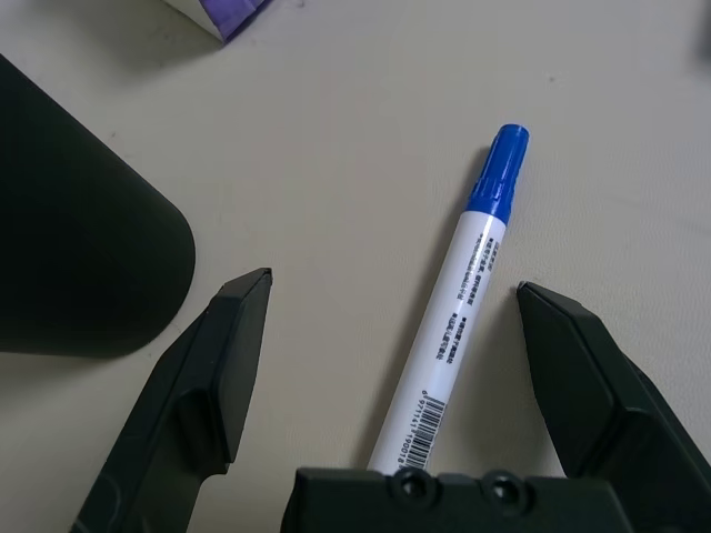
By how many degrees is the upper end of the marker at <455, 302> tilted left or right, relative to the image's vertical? right by 19°
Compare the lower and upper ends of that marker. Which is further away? upper
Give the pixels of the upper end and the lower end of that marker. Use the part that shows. <516, 124> and <392, 479>
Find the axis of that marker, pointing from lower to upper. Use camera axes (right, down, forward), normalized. [0.37, -0.90, 0.24]
